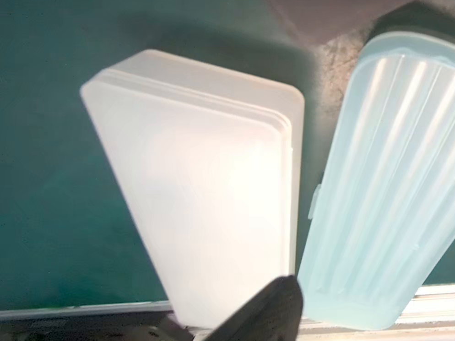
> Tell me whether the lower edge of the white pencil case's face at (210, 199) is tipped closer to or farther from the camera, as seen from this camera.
farther
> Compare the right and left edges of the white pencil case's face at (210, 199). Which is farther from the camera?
left
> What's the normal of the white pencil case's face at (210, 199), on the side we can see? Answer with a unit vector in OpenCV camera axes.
x=-0.43, y=0.67, z=-0.60
